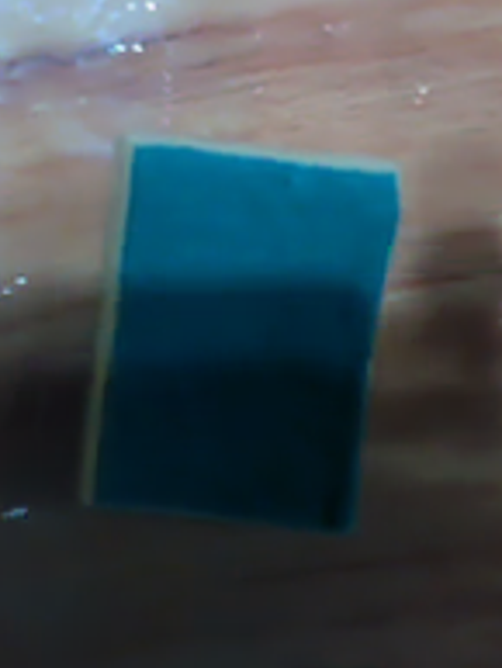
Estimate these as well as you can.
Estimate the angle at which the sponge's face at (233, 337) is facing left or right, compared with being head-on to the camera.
Right by 7°.

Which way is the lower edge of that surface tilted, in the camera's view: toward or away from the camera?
Away from the camera.

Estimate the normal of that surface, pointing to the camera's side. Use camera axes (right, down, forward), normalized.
[0.14, 0.20, -0.97]

